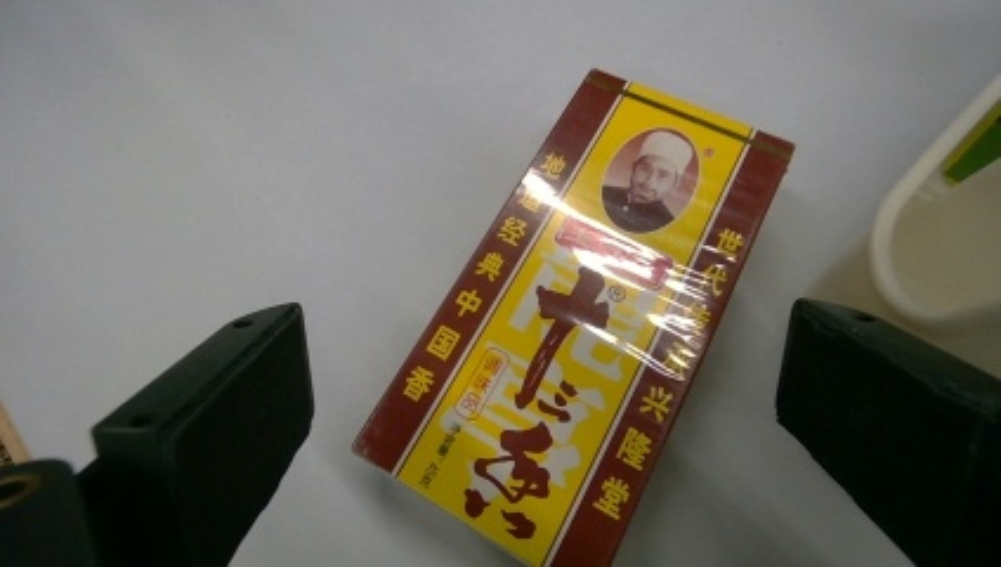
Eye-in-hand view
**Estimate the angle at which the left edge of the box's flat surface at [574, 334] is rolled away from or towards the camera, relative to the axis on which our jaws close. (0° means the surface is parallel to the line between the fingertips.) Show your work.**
Normal (right, down, forward): [-0.06, -0.37, -0.93]
Line between the fingertips: [1.00, 0.01, 0.01]
Result: away from the camera by 4 deg

